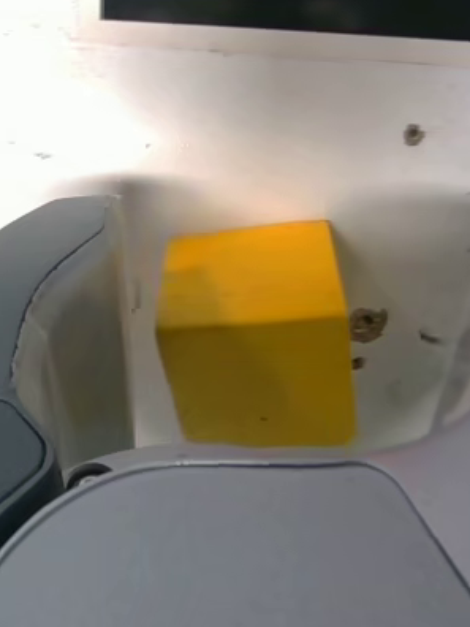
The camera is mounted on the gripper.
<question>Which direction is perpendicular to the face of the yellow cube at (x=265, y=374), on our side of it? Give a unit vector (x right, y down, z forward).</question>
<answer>[0.02, 0.53, -0.85]</answer>
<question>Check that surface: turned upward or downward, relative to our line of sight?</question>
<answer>downward</answer>
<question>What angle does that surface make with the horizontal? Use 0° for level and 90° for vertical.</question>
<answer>7°</answer>
